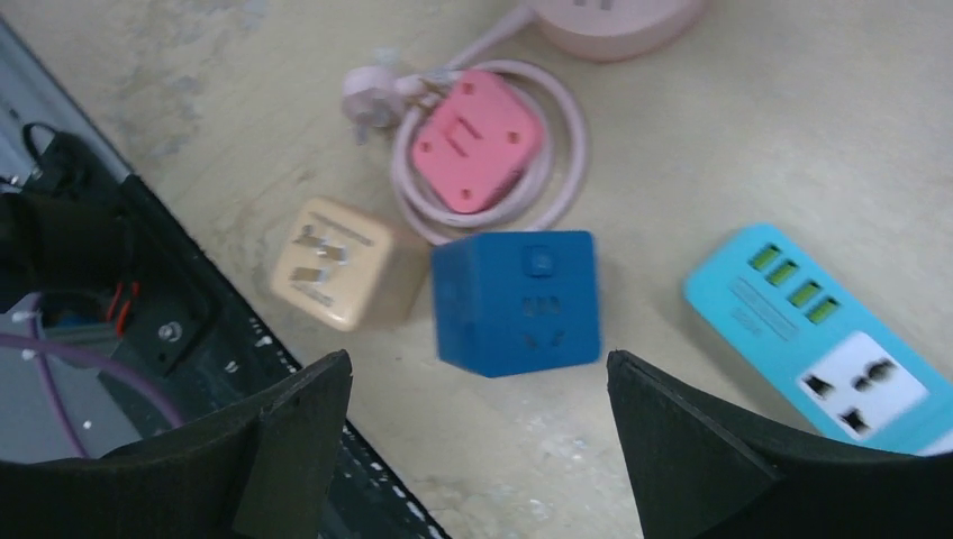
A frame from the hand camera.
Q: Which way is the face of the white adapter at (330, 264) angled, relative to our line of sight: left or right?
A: left
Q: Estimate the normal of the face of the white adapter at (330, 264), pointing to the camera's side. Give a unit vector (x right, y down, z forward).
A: x=-0.26, y=-0.10, z=-0.96
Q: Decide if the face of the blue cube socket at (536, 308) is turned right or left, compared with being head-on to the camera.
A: right
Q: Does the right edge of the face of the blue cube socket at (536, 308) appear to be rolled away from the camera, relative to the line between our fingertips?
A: yes
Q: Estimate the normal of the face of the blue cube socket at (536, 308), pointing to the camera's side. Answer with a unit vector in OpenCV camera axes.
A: x=0.34, y=-0.08, z=-0.94
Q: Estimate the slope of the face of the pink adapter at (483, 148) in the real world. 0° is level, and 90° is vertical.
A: 16°
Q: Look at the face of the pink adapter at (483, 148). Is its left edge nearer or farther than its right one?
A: farther
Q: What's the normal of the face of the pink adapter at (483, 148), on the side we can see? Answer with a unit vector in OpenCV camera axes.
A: x=-0.51, y=0.15, z=-0.85
